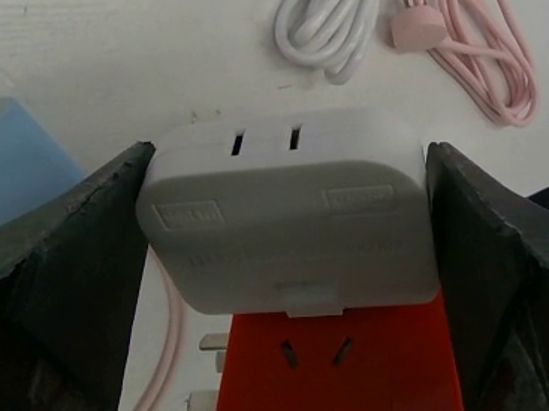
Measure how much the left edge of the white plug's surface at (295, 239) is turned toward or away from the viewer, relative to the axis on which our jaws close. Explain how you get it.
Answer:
Normal (right, down, forward): x=-0.08, y=0.75, z=-0.65
Line between the fingertips: x=1.00, y=0.01, z=-0.07
Result: 1 deg away
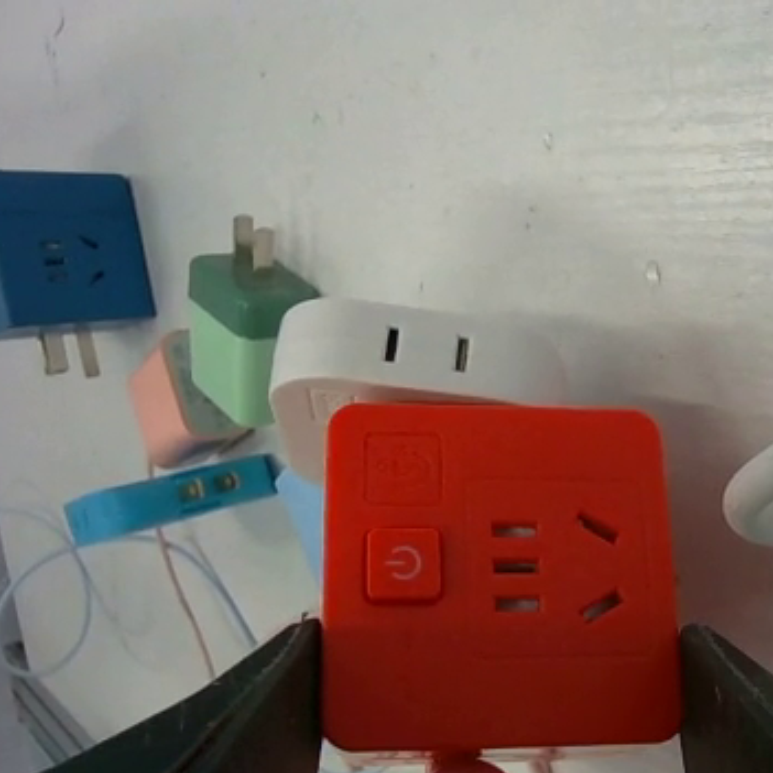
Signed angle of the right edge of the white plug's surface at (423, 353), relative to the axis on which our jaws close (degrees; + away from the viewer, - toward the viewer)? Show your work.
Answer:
Normal (right, down, forward): x=-0.04, y=-0.41, z=-0.91
Line between the fingertips: x=0.99, y=-0.01, z=-0.14
Result: 6
